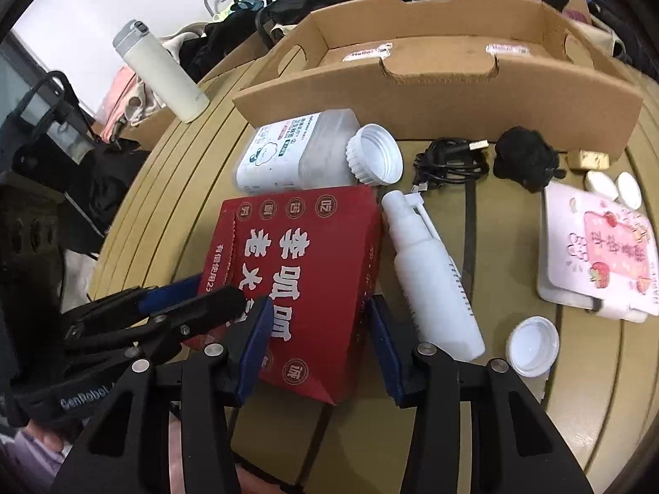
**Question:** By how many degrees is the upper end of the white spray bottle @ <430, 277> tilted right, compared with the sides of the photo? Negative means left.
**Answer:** -22

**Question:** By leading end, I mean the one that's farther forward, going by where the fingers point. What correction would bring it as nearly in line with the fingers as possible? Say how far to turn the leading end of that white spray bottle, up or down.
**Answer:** Turn it down by 40°

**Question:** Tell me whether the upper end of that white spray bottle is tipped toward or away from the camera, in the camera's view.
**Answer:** Away from the camera

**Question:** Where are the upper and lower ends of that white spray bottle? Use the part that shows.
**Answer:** <391, 191> and <460, 365>

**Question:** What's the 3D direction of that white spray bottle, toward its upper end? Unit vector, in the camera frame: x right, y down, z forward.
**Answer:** [-0.21, -0.83, 0.51]

